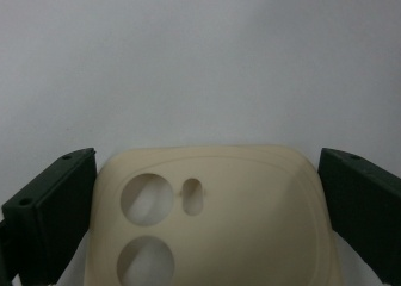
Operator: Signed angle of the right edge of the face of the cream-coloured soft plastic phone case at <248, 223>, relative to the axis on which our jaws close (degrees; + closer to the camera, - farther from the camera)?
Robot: -2
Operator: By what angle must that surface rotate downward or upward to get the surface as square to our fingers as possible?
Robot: turn it downward by 32°
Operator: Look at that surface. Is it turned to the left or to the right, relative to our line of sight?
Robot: to the right
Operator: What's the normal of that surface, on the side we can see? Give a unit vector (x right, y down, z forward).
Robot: x=0.10, y=-0.25, z=-0.96
